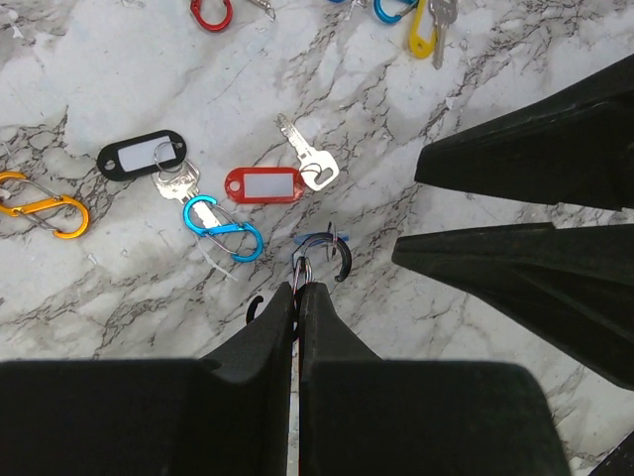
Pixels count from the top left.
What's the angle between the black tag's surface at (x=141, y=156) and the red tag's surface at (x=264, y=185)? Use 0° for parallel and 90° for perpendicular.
5 deg
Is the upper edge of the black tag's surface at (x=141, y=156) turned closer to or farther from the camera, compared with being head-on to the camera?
farther
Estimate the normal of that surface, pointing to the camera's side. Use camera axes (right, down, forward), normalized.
(0.20, -0.07, -0.98)
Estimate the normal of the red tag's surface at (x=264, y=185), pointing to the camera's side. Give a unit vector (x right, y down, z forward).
(0.21, 0.02, -0.98)
